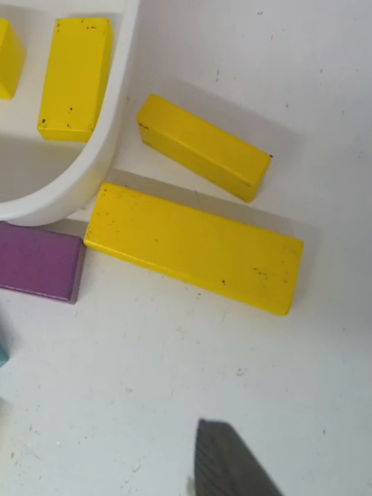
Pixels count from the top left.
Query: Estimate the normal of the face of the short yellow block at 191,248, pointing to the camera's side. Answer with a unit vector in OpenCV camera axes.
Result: x=0.07, y=-0.15, z=-0.99
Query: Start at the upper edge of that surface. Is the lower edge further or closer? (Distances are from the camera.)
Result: Closer
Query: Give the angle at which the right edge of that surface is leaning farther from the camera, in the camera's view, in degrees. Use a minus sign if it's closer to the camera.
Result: 4
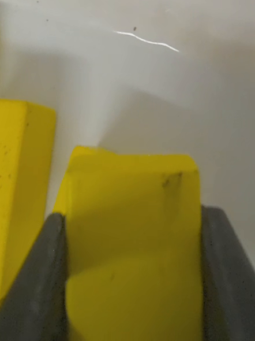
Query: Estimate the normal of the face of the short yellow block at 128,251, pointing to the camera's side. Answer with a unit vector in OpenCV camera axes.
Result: x=0.10, y=0.03, z=-0.99
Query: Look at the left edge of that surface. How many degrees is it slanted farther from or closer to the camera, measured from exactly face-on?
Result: Closer by 6 degrees
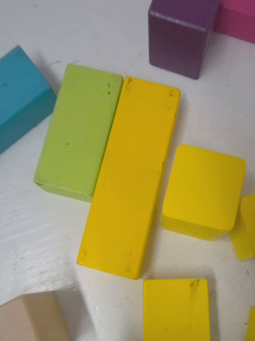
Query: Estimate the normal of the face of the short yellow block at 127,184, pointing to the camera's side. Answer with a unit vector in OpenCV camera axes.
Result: x=-0.01, y=-0.34, z=-0.94
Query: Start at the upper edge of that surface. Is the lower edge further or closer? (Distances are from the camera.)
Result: Closer
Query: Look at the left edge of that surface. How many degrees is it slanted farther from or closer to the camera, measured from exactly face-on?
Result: Farther by 1 degree
